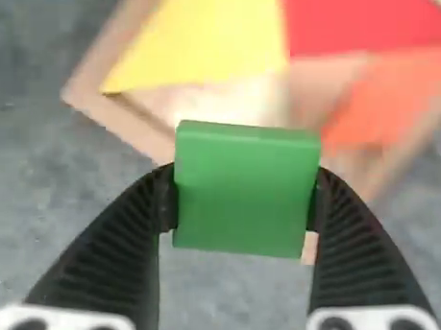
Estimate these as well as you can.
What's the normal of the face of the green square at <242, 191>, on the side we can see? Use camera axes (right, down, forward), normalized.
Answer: [-0.09, 0.46, -0.88]
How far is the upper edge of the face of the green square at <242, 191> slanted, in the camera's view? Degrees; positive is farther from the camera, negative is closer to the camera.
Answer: -31
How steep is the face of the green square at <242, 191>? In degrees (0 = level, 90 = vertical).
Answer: 10 degrees
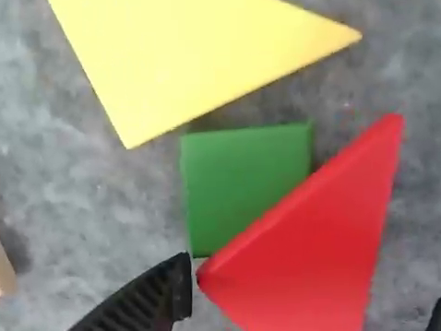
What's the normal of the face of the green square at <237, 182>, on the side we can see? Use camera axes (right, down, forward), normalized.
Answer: [-0.03, 0.15, -0.99]
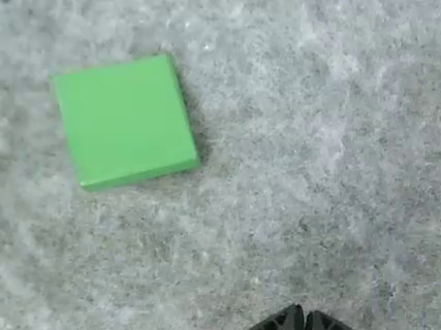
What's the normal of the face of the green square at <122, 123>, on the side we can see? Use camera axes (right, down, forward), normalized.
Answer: [-0.10, -0.27, -0.96]
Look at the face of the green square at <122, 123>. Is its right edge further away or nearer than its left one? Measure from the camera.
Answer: Nearer
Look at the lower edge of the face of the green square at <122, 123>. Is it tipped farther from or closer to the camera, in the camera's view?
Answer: Closer
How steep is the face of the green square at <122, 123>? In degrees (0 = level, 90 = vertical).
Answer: 1 degree
